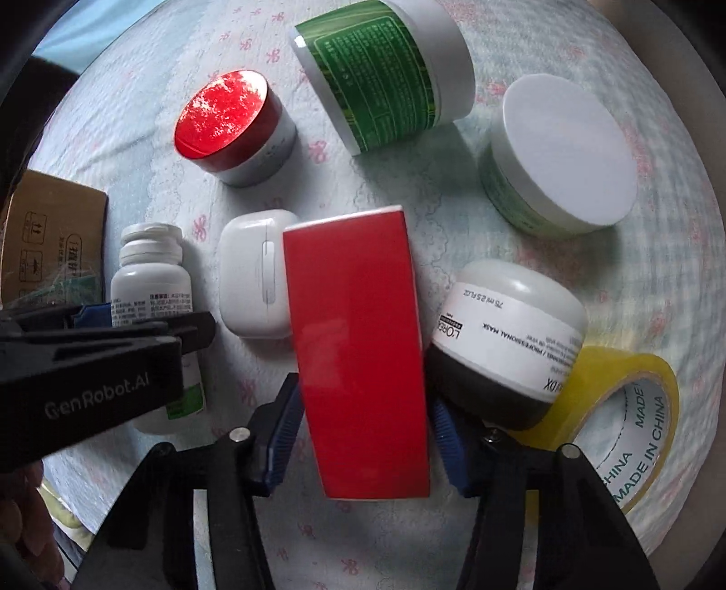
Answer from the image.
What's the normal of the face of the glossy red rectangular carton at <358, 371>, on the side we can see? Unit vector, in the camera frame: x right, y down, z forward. (-0.16, 0.03, -0.99)
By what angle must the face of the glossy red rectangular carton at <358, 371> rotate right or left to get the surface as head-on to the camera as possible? Turn it right by 10 degrees
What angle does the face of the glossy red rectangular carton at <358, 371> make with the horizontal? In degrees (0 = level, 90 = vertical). 3 degrees
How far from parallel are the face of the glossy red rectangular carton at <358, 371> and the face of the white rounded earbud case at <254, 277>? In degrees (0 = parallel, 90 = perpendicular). 3 degrees
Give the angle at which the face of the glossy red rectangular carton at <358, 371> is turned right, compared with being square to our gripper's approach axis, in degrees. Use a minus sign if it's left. -9
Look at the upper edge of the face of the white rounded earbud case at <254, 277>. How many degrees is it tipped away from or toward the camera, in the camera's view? Away from the camera by 5 degrees
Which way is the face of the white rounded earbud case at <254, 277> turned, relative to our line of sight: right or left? Left
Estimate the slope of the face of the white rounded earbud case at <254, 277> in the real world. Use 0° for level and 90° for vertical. 1 degree
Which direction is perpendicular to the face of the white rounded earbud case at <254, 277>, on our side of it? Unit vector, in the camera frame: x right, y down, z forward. (-0.13, -0.01, -0.99)
